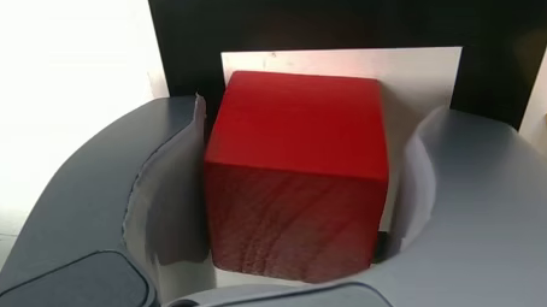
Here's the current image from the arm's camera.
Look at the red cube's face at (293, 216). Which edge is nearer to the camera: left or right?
right
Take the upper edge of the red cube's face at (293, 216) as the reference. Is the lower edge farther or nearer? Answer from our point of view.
farther
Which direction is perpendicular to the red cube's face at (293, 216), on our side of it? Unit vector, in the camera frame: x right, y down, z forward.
[-0.14, 0.60, -0.79]
